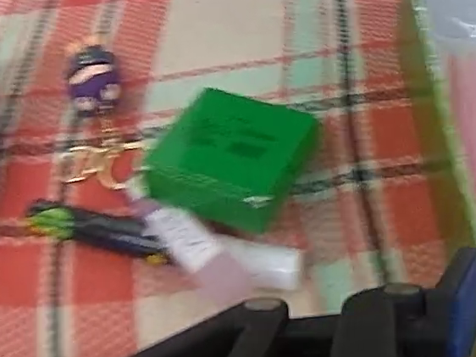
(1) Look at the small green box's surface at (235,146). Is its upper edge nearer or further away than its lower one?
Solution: Further away
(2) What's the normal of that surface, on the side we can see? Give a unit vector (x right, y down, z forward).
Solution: x=-0.07, y=-0.75, z=-0.65
